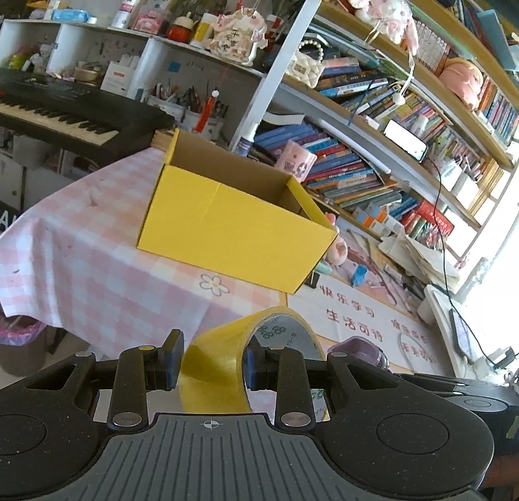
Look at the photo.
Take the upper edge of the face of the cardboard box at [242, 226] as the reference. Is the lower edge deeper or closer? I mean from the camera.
Deeper
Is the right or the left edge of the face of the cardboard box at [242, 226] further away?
The right edge
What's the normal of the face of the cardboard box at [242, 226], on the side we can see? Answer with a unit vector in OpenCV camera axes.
[0.20, 0.58, -0.79]
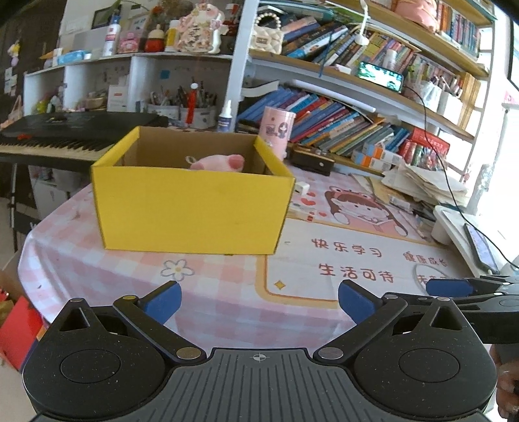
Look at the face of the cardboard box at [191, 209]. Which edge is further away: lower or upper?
The lower edge
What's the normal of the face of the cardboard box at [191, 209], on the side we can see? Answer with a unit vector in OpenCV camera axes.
[0.21, 0.53, -0.83]
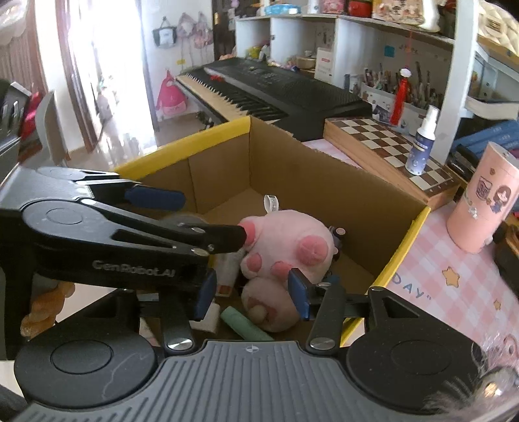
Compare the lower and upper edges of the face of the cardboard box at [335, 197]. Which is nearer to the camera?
The upper edge
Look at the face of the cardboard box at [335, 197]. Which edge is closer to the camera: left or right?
The right edge
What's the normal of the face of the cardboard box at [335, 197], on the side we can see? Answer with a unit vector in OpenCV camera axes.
[-0.75, 0.41, -0.52]
